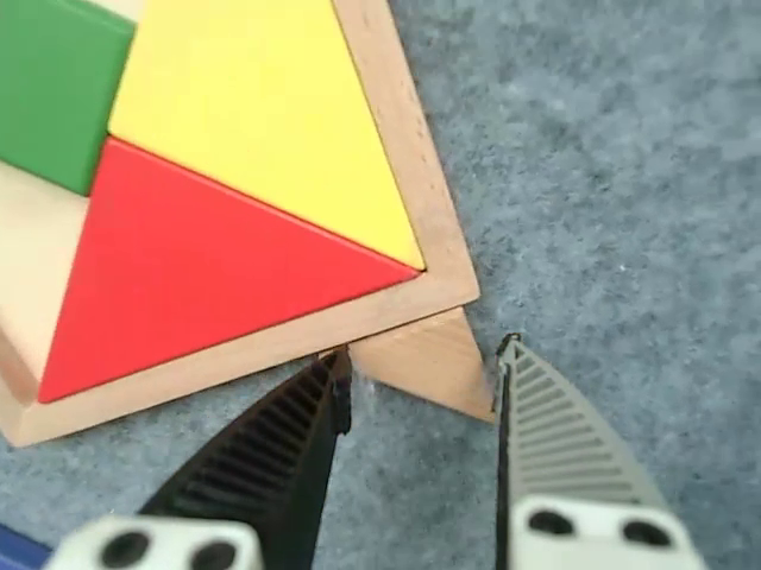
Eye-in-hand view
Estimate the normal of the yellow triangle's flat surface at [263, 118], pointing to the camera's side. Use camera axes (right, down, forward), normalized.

[0.03, 0.33, -0.94]

